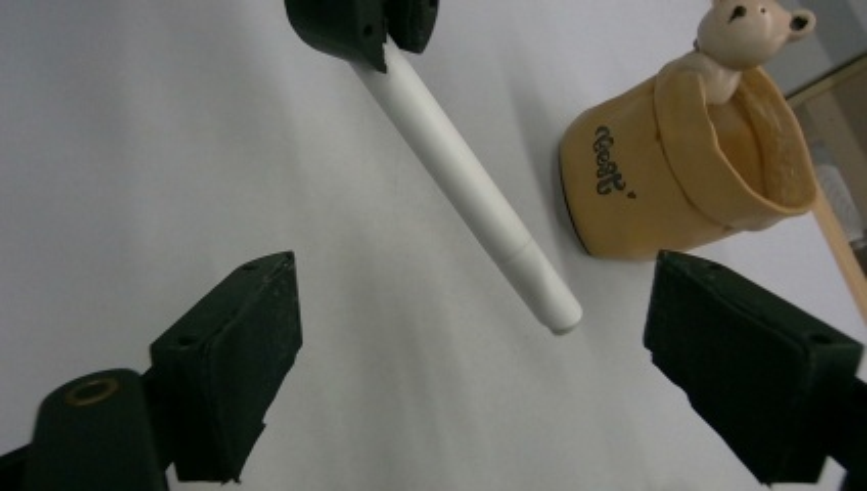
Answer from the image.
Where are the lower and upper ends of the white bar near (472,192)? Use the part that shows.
(569,330) and (371,50)
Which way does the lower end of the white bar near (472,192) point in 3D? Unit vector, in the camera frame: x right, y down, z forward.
x=0.59, y=0.79, z=0.15
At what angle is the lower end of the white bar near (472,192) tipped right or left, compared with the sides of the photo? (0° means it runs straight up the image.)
right by 35°
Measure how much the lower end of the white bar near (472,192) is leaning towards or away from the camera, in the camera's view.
away by 7°
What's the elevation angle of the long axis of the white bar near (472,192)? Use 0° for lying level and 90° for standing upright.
8°
